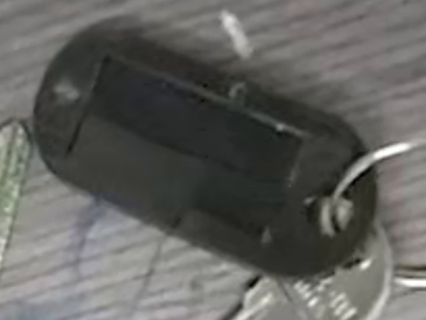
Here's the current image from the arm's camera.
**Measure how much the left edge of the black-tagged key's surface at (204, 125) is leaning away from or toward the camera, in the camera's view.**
5 degrees away.

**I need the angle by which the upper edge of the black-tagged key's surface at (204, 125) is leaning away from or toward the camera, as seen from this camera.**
9 degrees away.

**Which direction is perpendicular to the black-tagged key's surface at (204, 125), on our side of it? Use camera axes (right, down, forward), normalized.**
(-0.08, -0.13, -0.99)

